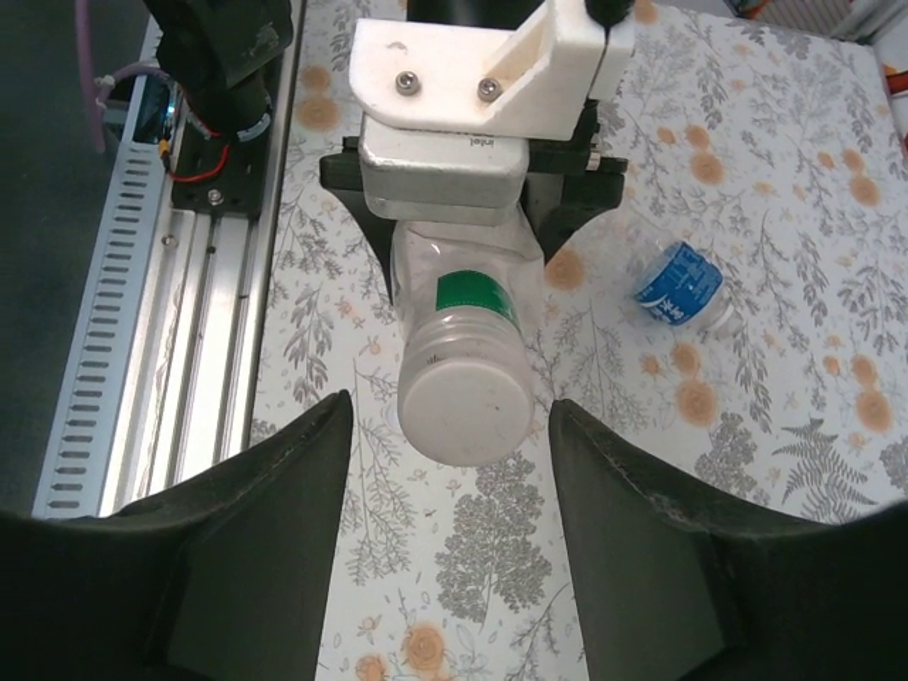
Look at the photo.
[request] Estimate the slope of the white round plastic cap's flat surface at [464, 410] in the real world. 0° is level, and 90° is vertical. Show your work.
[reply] Normal (right, down, forward): (-0.01, 0.47, -0.88)
Up: (0.20, -0.31, -0.93)
Result: 48 degrees
